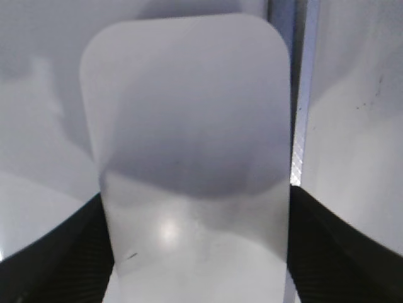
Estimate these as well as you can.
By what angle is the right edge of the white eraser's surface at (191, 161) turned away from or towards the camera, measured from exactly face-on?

2 degrees away

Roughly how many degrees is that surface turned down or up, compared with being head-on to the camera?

21 degrees down

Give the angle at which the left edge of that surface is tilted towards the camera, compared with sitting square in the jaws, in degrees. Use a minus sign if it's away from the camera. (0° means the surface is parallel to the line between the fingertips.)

2

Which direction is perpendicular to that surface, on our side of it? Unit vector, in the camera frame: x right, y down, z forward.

[0.06, 0.33, -0.94]

